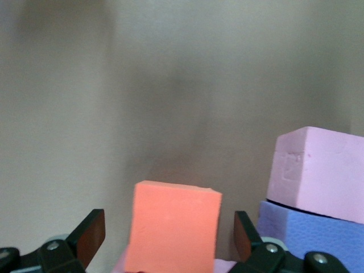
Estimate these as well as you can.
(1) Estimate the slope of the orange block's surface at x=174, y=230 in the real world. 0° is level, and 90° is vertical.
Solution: 15°
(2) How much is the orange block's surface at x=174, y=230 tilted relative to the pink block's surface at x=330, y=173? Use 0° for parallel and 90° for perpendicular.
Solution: 13°
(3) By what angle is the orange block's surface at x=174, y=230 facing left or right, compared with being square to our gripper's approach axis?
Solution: 10° left
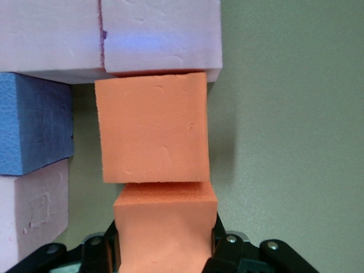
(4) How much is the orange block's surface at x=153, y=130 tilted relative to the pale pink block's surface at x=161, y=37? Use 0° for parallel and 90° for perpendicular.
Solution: 2°
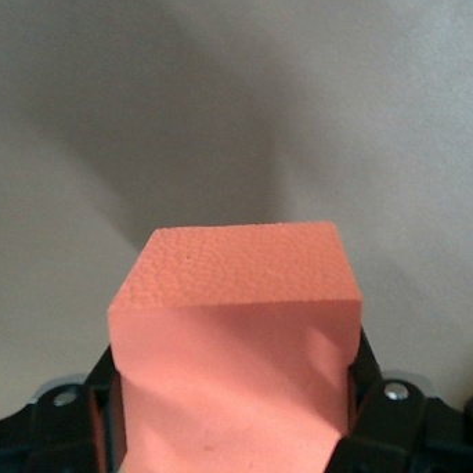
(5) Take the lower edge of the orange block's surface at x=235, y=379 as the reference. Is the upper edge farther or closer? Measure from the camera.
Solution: closer
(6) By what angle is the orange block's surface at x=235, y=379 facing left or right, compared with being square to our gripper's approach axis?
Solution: 2° right
